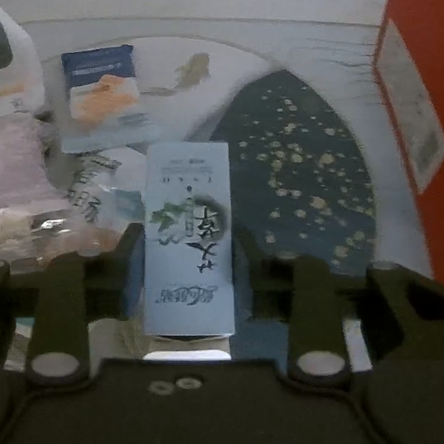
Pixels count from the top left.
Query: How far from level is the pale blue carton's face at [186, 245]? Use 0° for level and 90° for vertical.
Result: 12°
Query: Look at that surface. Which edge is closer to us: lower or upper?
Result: The lower edge
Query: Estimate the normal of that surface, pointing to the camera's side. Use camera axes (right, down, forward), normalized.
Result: x=0.02, y=-0.30, z=-0.95
